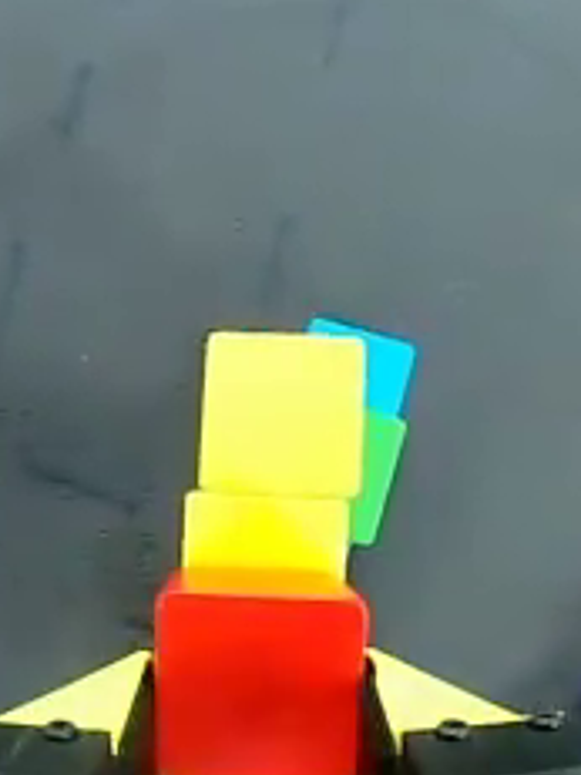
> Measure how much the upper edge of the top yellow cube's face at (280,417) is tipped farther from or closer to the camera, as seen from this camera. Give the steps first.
Normal (right, down, forward): (0.03, -0.08, -1.00)
Result: farther from the camera by 2 deg
